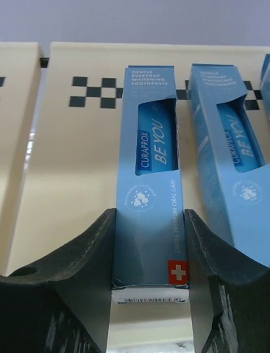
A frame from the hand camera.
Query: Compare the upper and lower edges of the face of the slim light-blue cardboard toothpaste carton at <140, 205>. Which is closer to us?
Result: Lower
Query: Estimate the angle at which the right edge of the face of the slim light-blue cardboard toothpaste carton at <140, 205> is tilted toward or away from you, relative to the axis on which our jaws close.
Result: Away by 4 degrees
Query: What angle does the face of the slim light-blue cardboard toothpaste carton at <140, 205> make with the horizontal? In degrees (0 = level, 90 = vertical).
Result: 3 degrees
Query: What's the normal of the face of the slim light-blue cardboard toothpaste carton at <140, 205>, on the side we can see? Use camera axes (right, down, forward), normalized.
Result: [-0.02, -0.58, -0.82]
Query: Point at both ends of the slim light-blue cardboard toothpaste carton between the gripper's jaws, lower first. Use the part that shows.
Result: <151, 302> and <146, 66>
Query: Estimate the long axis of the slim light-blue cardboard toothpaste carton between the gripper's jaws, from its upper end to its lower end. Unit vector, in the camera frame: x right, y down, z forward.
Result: [-0.01, 0.81, -0.59]
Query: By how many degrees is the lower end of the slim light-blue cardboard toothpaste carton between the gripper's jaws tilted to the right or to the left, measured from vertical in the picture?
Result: Right by 1 degree
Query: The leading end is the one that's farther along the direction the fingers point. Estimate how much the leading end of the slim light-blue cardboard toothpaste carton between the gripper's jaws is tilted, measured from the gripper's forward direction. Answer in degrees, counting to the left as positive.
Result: 2
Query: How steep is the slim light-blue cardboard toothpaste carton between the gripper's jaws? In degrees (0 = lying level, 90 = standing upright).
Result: 3 degrees
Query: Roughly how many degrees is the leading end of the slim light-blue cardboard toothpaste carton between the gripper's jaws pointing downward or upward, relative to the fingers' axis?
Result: Up by 4 degrees
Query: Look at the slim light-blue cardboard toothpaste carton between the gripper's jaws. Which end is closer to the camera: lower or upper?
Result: Lower
